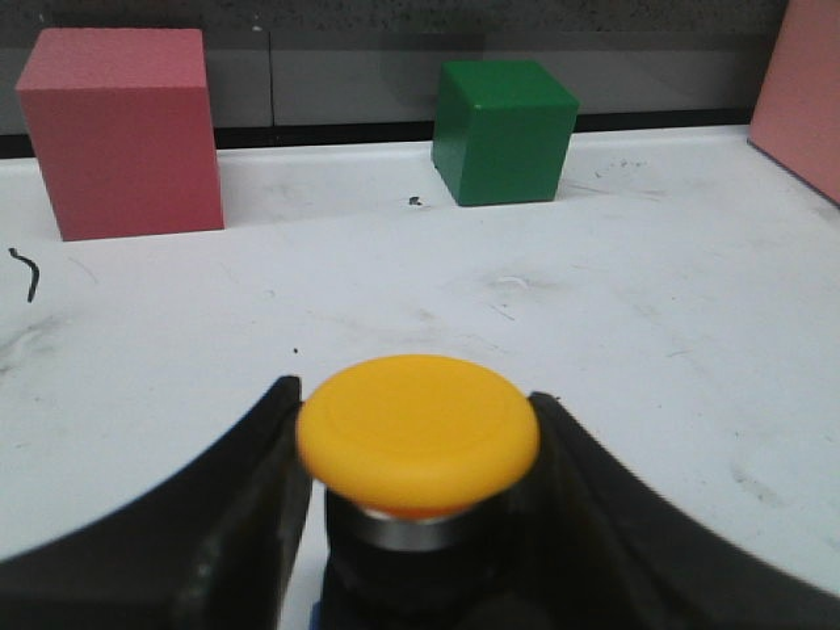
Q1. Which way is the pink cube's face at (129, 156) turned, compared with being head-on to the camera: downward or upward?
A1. downward

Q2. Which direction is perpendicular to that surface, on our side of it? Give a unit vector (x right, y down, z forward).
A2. (0.27, 0.68, -0.68)

